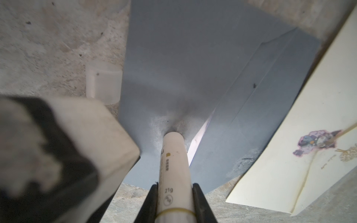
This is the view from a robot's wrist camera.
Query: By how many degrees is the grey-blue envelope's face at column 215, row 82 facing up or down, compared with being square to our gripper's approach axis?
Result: down by 4 deg
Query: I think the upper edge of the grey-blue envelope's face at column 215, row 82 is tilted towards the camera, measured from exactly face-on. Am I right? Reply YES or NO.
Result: YES
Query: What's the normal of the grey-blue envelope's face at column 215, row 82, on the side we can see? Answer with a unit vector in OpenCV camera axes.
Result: (-0.03, 0.45, -0.89)
